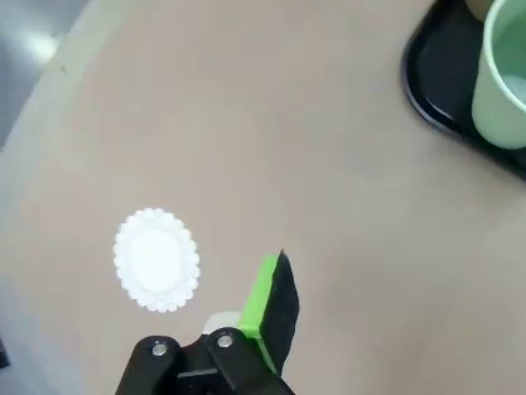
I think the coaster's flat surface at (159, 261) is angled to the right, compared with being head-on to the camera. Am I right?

no

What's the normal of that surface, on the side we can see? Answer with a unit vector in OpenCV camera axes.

(-0.32, -0.04, -0.95)

